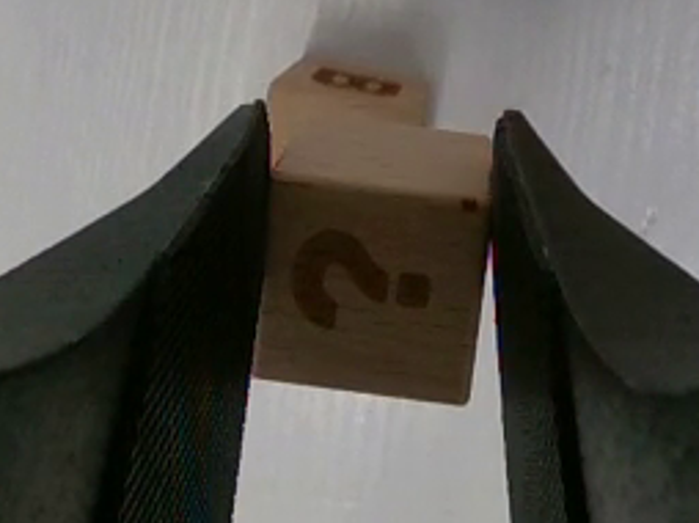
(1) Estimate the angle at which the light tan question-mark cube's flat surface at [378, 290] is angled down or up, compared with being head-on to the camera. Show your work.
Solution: Normal (right, down, forward): (-0.17, 0.35, -0.92)
Result: 23 deg down.
